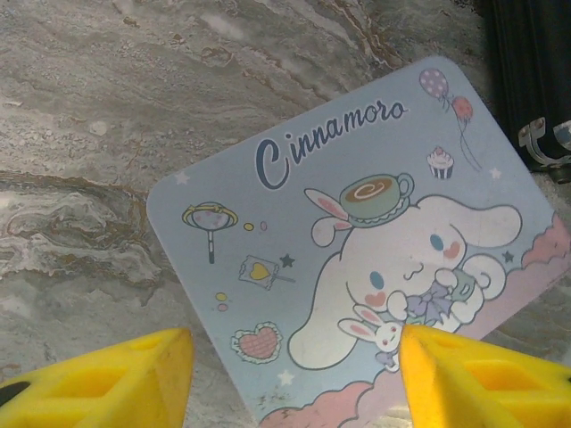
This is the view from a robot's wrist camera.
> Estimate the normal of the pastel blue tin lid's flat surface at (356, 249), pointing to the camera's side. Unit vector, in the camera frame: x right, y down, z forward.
x=0.12, y=-0.22, z=-0.97
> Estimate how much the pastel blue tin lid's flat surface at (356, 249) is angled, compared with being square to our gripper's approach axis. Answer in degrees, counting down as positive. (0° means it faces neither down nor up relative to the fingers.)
-38
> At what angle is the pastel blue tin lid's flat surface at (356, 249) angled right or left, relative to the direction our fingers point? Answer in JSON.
{"direction": "right", "degrees": 11}
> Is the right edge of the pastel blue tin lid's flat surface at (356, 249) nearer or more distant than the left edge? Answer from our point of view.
More distant.
